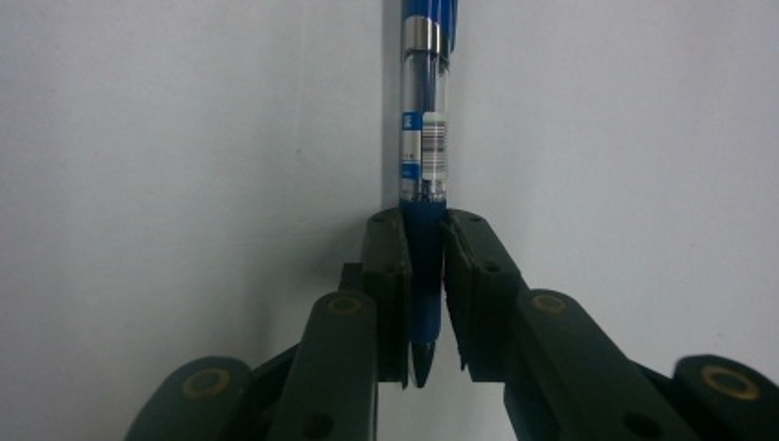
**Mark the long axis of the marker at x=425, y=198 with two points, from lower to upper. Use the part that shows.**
x=426, y=387 and x=423, y=0

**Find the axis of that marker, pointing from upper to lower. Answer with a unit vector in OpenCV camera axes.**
(0.02, 0.99, 0.17)

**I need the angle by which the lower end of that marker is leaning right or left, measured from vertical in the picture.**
0°.

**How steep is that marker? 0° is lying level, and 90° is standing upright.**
2°.

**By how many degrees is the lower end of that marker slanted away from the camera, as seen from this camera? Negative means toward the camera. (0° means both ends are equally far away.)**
8

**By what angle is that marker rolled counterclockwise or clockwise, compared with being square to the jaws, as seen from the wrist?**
2° counterclockwise.

